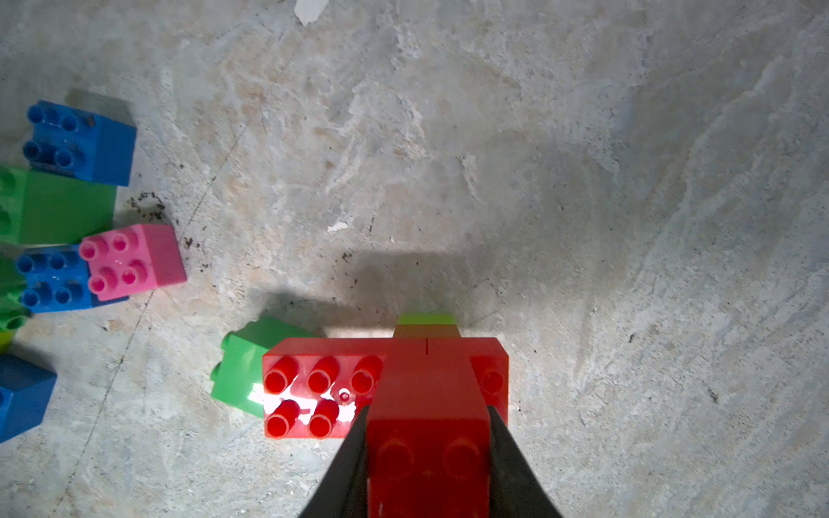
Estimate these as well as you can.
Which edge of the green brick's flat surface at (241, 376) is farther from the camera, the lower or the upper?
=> Lower.
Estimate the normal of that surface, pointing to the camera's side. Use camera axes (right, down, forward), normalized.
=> (-0.03, 0.08, -1.00)
